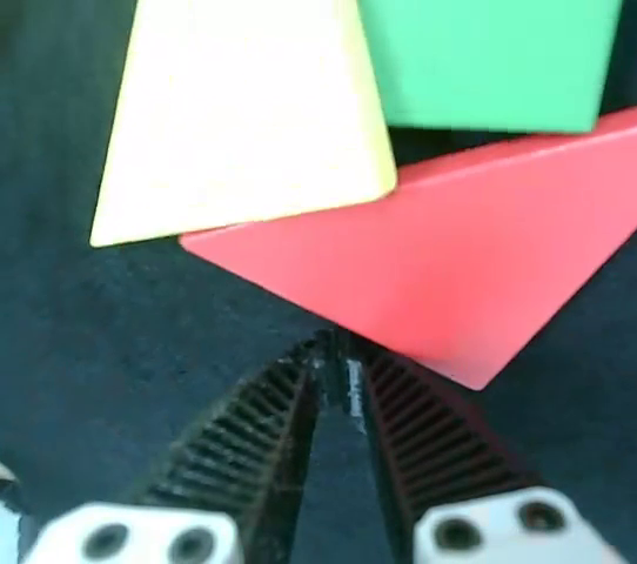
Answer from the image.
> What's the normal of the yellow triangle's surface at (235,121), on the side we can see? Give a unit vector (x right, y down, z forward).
[-0.31, 0.46, -0.83]
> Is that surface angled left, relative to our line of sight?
Yes
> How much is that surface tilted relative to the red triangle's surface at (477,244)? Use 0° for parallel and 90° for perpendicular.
10 deg
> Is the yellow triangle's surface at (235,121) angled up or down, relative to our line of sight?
Down
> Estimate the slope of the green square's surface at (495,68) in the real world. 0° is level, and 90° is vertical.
0 deg
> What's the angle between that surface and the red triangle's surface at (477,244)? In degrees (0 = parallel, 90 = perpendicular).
4 deg
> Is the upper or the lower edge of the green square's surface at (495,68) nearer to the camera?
The upper edge
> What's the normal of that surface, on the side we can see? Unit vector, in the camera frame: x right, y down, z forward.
[-0.26, 0.53, -0.81]
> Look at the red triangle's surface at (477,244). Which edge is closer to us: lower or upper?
The upper edge
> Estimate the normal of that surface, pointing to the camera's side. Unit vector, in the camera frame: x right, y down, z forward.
[-0.22, 0.59, -0.78]
